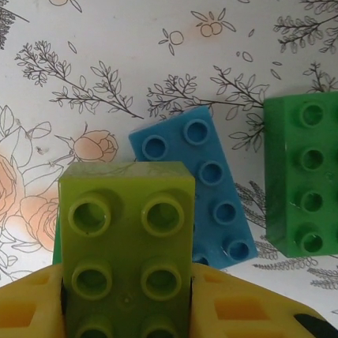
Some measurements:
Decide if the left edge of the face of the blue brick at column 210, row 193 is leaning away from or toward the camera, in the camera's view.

Toward the camera.

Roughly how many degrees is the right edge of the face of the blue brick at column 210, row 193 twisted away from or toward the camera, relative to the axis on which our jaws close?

0°.

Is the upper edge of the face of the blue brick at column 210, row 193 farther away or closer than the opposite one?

Closer.

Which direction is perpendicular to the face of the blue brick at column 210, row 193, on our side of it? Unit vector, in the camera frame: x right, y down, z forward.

x=0.14, y=0.15, z=-0.98

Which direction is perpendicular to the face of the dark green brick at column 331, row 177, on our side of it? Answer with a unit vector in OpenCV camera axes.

x=0.13, y=0.18, z=-0.97

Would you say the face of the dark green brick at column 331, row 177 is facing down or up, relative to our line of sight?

Down.

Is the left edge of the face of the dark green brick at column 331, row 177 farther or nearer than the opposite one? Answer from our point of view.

Nearer.

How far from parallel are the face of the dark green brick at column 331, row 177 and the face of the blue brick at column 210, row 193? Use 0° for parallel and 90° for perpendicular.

2°.

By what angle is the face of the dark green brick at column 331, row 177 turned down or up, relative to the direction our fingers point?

Up by 16°.

